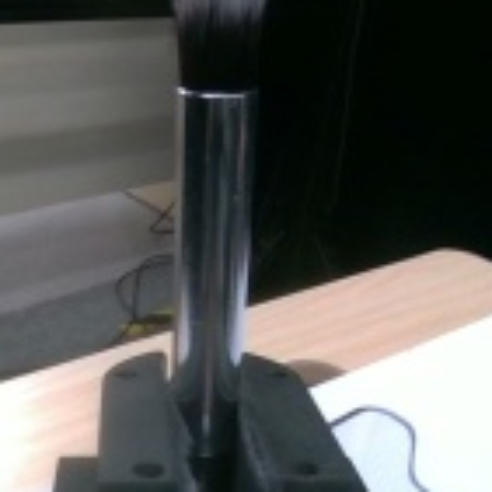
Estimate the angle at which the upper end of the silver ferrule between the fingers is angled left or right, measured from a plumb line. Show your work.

Ends: upper (222, 92); lower (204, 455)
Axis, lower to upper (right, down, forward): [0.05, -0.98, -0.19]
Up: [0.17, -0.89, -0.43]
Result: 8° left.

